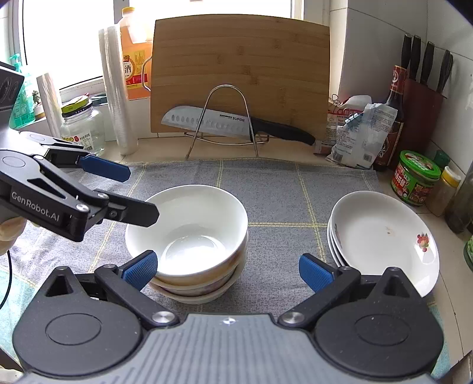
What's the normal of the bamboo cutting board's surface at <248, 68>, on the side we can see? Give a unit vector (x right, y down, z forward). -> (-0.03, 0.35, -0.93)
